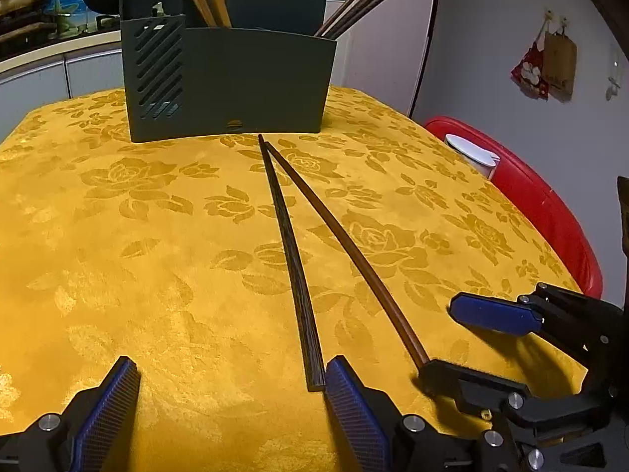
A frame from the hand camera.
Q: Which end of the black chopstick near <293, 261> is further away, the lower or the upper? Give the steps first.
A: Ends: upper <260, 134>; lower <318, 391>
Axis, lower to upper (right, down, forward): x=-0.21, y=-0.65, z=0.73
Result: the upper end
